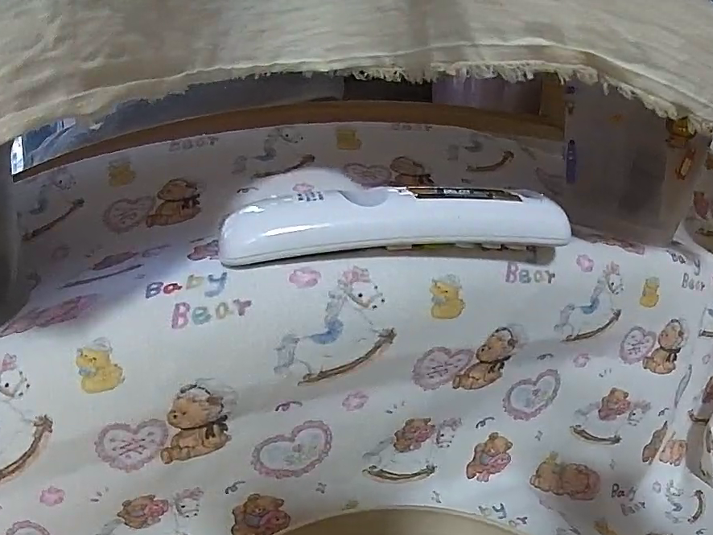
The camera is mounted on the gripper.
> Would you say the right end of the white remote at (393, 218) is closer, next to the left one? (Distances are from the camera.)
No.
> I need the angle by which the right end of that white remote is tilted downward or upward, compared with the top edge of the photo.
2 deg upward.
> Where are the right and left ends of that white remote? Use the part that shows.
(570, 225) and (217, 238)
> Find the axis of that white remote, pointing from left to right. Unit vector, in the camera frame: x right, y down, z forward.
(0.98, -0.08, 0.16)
